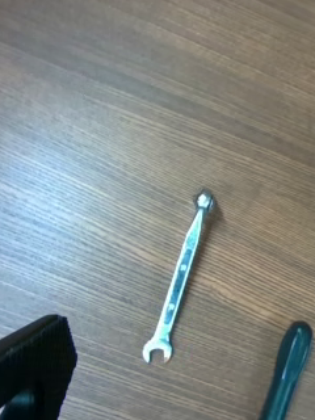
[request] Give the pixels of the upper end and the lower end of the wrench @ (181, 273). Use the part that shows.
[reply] (208, 190) and (153, 364)
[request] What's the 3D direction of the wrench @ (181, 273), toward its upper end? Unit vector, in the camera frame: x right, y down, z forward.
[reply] x=0.31, y=-0.93, z=0.19
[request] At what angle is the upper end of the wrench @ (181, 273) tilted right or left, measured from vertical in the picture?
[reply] right by 18 degrees
